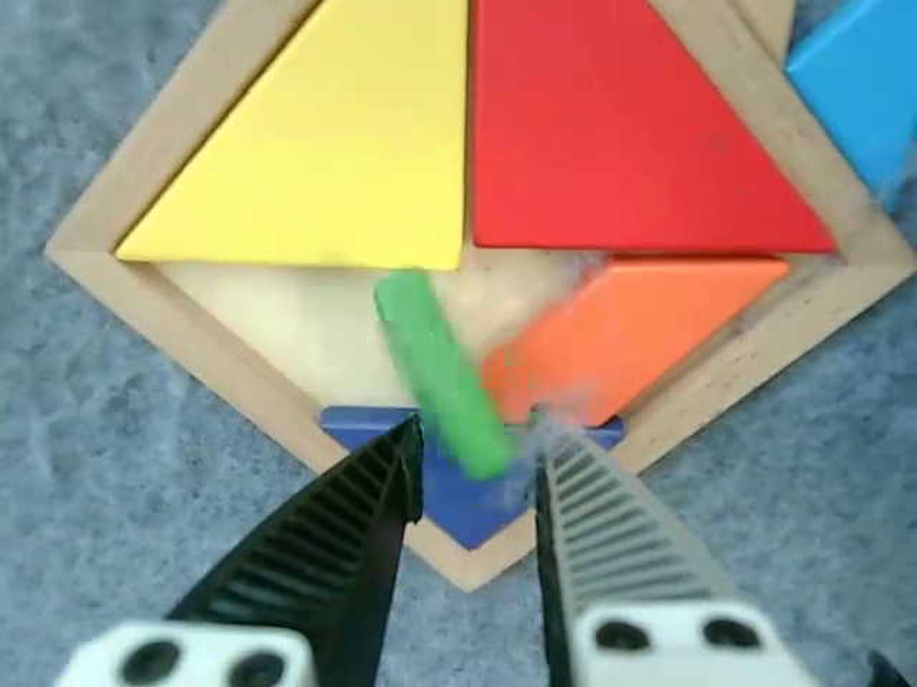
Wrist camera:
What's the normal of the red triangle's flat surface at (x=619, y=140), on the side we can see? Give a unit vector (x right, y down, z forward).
x=-0.03, y=0.37, z=-0.93
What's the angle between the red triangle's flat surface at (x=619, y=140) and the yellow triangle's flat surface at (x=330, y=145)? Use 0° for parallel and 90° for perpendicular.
1°
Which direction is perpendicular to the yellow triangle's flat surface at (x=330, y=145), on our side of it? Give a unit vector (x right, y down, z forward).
x=-0.05, y=0.38, z=-0.92
